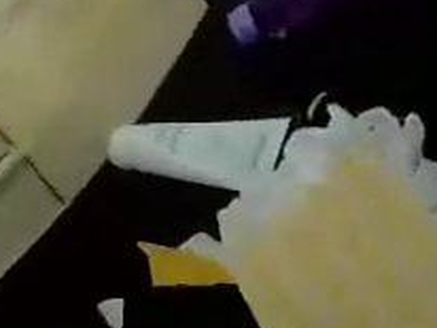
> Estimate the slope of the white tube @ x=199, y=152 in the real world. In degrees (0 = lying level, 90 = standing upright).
13°.
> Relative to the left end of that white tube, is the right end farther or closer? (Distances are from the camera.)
Closer.
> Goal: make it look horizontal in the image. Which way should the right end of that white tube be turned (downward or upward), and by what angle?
Turn it 4° up.
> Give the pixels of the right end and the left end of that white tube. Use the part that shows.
x=286, y=157 and x=110, y=145
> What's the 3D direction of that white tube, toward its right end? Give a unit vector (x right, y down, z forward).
[0.90, 0.10, -0.42]
